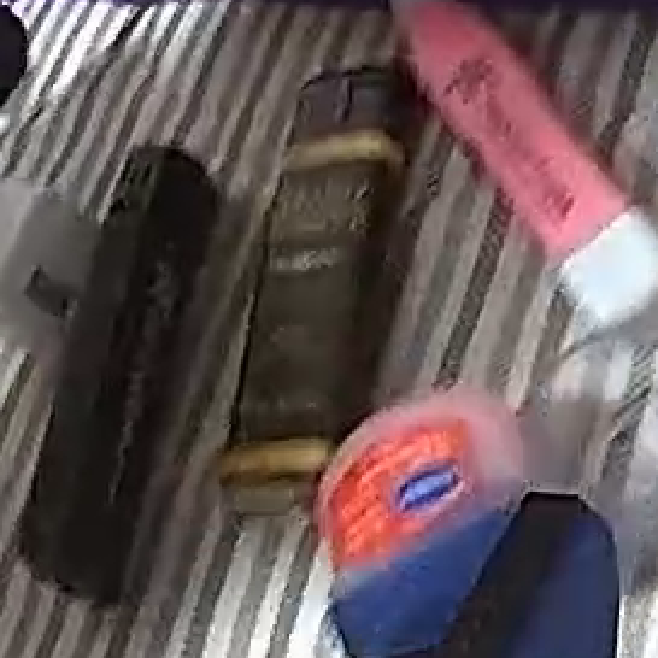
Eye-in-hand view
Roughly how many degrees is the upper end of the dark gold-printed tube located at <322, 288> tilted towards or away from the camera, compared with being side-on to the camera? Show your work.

Ends: upper <383, 59>; lower <271, 519>
Axis, lower to upper (right, down, forward): (0.22, -0.88, 0.41)
Result: 26 deg away from the camera

